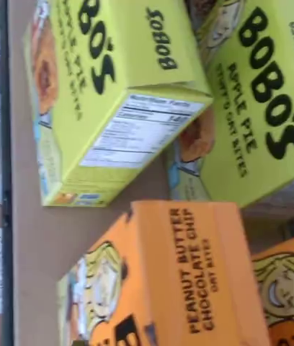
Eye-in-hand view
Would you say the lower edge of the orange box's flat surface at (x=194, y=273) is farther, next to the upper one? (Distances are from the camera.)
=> No
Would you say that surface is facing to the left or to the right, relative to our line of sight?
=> To the right
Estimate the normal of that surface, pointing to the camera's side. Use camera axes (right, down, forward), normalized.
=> [0.35, -0.42, -0.84]
